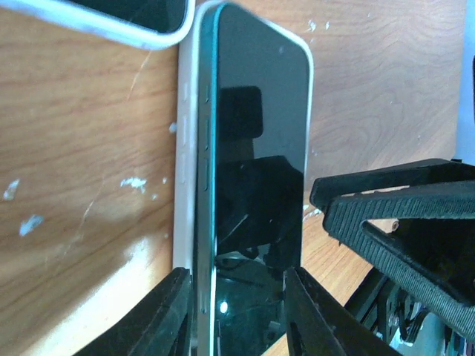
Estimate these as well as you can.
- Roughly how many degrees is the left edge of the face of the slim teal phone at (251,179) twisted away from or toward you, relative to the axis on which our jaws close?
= Toward by 46 degrees
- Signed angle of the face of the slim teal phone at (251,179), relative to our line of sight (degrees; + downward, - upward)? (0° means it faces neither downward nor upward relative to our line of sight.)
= 5
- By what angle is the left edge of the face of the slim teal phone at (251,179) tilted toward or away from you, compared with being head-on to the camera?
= Toward by 48 degrees
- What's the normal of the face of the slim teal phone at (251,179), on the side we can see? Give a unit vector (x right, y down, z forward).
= [0.71, 0.06, -0.70]
